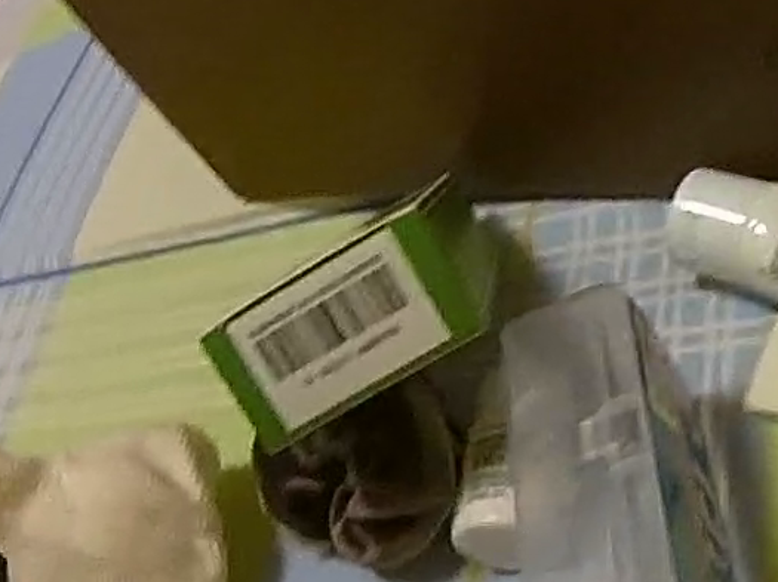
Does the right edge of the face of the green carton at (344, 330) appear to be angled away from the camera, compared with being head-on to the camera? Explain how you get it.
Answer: Normal (right, down, forward): x=-0.12, y=0.16, z=-0.98
Result: Nope
